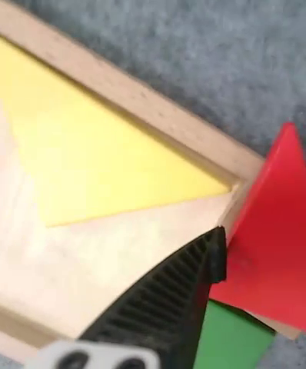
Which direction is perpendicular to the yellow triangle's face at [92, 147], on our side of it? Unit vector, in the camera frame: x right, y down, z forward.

x=-0.24, y=0.23, z=-0.94

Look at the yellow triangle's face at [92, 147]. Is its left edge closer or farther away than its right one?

farther away

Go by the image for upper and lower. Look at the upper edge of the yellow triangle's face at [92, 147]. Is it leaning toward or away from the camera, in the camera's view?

toward the camera

